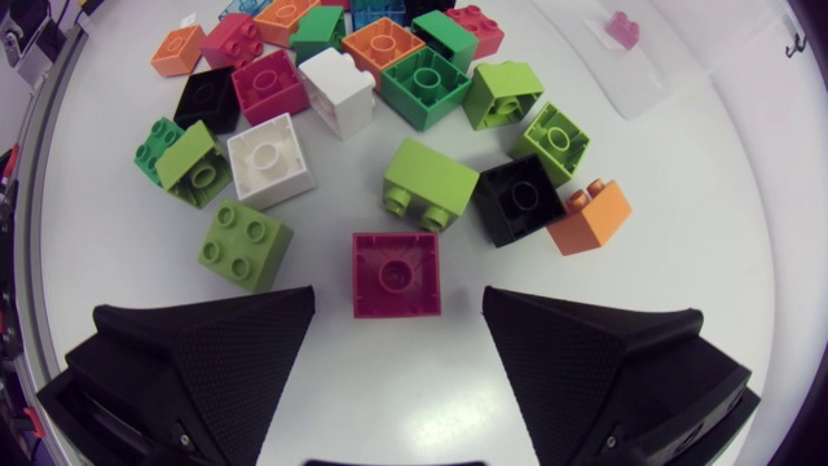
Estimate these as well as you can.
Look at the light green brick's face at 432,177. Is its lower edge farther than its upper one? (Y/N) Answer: N
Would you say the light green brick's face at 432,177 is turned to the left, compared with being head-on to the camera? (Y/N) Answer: N
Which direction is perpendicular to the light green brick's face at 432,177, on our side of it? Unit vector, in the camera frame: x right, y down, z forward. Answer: x=0.11, y=-0.17, z=-0.98
